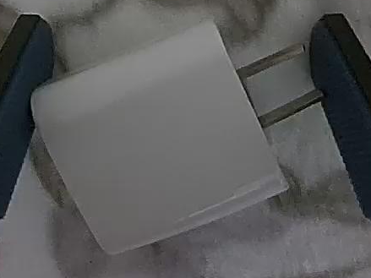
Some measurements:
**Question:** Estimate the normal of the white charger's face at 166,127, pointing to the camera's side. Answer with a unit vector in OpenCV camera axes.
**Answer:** x=0.12, y=0.05, z=-0.99

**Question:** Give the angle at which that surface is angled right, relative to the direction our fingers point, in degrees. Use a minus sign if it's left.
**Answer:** 6

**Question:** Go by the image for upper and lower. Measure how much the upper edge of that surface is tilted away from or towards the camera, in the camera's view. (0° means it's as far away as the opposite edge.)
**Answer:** 2 degrees towards

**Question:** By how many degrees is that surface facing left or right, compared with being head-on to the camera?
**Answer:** 5 degrees right

